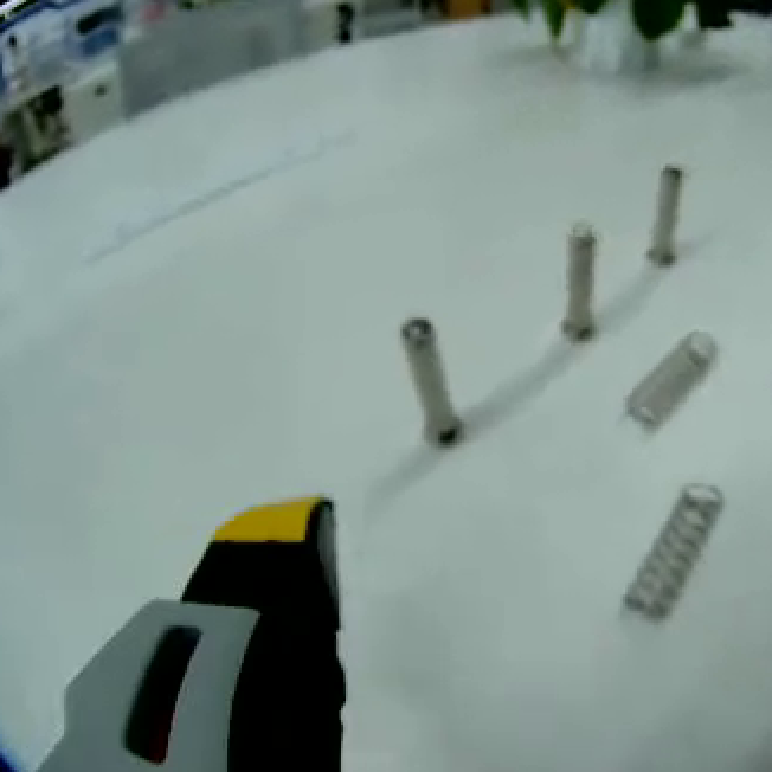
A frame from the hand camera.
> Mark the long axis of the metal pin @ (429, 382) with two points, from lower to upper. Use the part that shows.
(447, 444) and (413, 319)
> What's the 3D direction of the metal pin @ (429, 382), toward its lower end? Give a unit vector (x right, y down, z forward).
x=0.23, y=0.65, z=0.72
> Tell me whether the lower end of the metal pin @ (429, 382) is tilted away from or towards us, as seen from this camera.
away
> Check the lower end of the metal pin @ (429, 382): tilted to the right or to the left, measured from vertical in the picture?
right
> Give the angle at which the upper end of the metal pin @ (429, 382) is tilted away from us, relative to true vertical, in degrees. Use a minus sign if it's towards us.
-1
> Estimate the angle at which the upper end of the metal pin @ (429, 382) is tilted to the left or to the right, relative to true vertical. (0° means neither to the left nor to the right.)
0°
